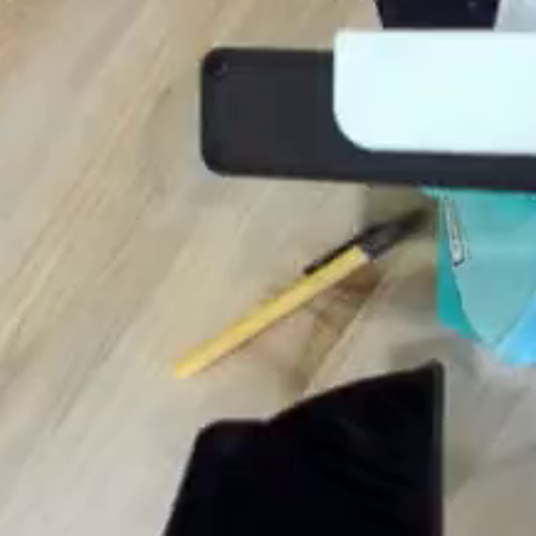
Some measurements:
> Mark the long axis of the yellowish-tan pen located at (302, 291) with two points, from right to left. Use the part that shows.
(422, 208) and (176, 376)
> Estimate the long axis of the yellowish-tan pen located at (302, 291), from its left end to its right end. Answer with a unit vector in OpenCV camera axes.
x=0.81, y=-0.57, z=-0.17
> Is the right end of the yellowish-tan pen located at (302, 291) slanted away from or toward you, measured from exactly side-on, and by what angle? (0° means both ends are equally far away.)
9 deg toward
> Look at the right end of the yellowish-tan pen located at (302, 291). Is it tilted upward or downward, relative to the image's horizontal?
Up
